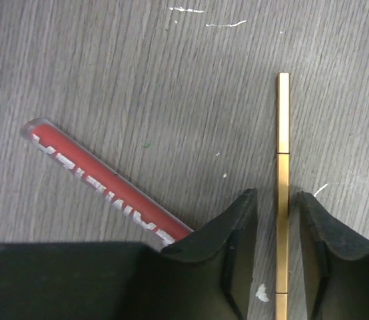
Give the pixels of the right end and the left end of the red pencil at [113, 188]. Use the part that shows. [183, 242] and [27, 123]
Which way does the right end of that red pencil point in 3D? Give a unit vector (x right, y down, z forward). (0.76, 0.62, -0.19)
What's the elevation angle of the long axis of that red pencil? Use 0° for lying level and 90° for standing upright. 1°
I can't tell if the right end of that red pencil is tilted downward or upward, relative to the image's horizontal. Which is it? Down
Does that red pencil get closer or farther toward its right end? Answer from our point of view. Closer
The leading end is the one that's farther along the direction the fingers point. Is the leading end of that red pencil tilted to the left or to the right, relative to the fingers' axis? Left
